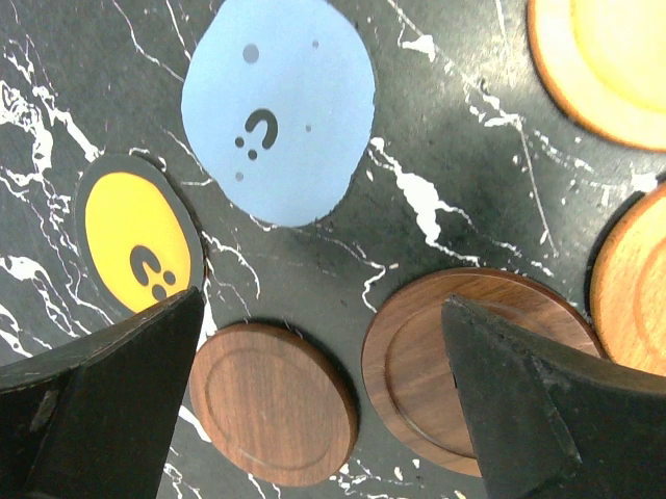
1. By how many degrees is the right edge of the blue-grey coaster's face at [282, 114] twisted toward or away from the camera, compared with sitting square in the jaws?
toward by 20°
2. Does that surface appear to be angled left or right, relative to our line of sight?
left
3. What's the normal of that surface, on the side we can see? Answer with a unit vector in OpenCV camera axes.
(-0.33, 0.26, -0.91)
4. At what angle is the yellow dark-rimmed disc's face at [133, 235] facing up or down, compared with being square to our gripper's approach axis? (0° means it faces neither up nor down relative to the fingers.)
up by 32°
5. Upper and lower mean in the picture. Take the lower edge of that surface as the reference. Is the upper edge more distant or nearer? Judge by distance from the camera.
nearer
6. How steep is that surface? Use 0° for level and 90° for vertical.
0°
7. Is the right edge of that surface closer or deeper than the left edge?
closer
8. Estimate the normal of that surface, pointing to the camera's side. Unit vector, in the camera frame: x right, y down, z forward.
(-0.33, 0.27, -0.90)
